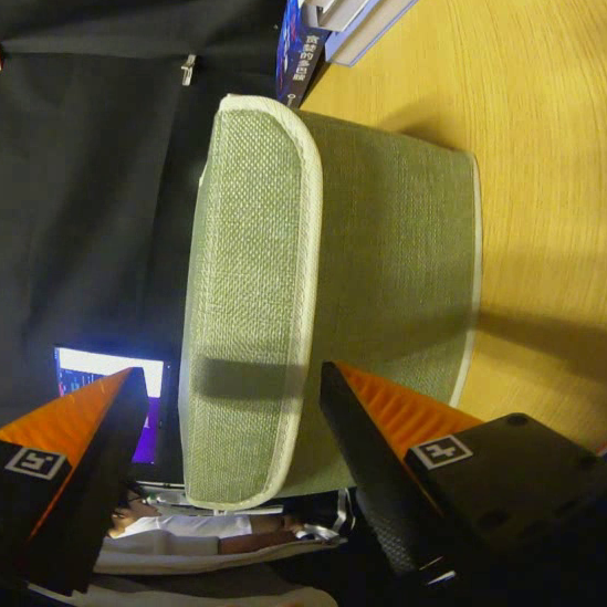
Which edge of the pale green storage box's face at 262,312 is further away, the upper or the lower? The lower edge.
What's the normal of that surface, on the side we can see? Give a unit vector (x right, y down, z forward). x=0.15, y=0.17, z=-0.97
